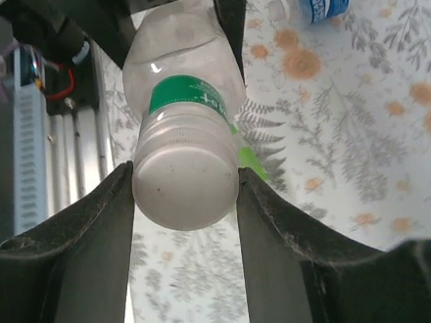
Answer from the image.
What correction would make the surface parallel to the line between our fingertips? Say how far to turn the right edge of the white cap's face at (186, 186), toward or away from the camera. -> turn it toward the camera by 1 degree
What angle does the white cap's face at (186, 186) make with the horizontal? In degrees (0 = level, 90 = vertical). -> 48 degrees
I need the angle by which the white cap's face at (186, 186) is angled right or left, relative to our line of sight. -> 0 degrees
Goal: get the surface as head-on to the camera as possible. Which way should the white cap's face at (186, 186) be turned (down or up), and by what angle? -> turn it up by 33 degrees
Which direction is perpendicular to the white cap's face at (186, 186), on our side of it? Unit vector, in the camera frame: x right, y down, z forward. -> (0.07, 0.49, -0.87)
